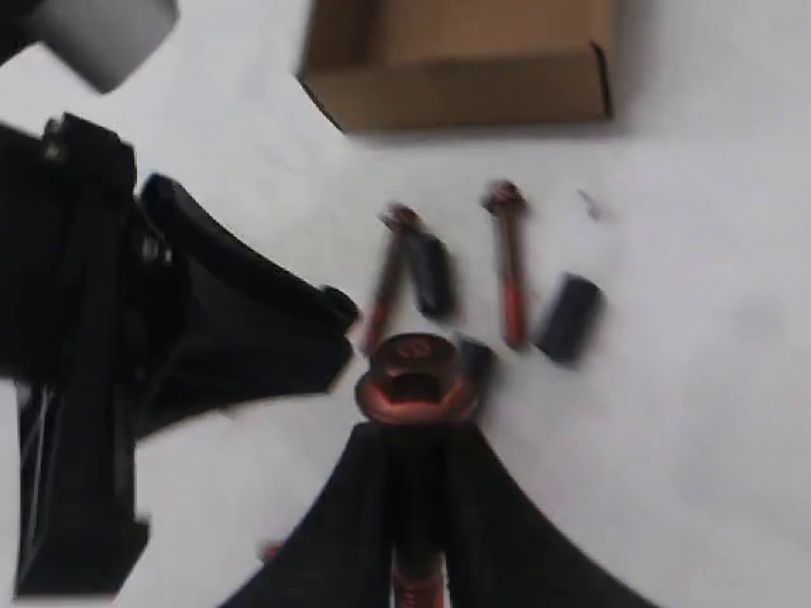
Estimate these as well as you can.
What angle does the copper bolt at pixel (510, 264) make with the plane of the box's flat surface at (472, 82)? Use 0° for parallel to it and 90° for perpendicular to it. 83 deg.
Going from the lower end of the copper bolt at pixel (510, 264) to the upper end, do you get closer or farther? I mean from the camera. Farther.
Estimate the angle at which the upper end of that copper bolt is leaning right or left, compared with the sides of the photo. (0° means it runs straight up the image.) 4 deg left.
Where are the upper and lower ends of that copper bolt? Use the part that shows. (505, 181) and (515, 347)
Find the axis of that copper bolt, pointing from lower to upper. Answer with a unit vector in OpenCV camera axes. [0.01, -0.93, 0.37]
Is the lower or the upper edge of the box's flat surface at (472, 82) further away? Lower.
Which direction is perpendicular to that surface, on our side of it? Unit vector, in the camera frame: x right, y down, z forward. [-0.12, 0.95, -0.30]
